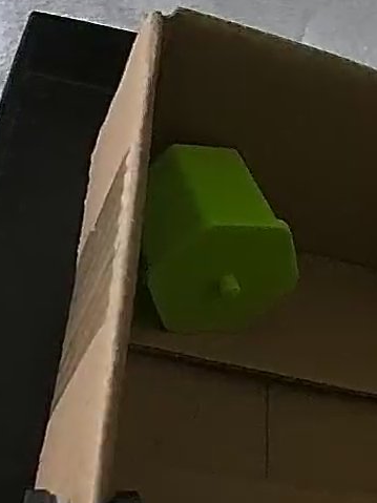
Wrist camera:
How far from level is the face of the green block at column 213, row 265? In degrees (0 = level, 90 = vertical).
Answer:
76 degrees.
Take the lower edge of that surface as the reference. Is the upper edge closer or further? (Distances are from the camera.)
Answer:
Closer.
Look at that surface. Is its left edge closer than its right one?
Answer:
Yep.
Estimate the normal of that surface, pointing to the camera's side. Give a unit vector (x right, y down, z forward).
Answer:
(0.15, 0.61, -0.78)
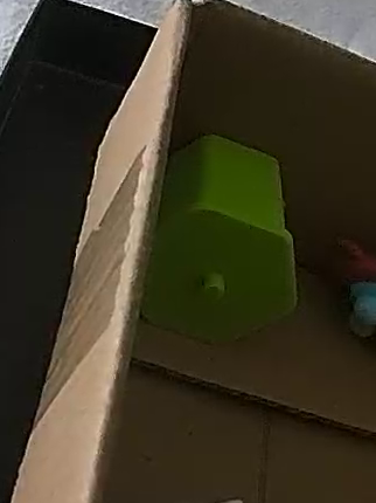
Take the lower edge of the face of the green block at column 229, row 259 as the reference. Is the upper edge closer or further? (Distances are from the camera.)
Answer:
Closer.
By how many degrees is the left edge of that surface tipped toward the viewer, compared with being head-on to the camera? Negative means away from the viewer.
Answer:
0
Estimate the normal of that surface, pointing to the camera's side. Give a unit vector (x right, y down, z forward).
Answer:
(-0.04, 0.56, -0.83)
